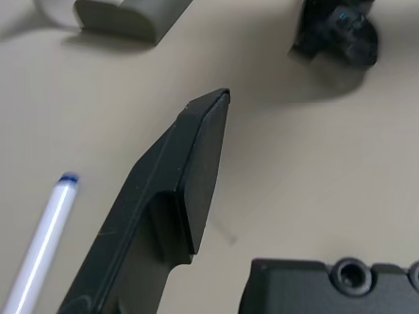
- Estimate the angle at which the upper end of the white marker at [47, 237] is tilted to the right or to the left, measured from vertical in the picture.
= Right by 21°.
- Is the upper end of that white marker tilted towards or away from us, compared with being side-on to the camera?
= Away.
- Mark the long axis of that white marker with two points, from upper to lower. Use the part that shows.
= [70, 173] and [17, 313]
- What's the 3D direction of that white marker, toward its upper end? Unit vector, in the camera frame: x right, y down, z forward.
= x=0.07, y=-0.86, z=0.51
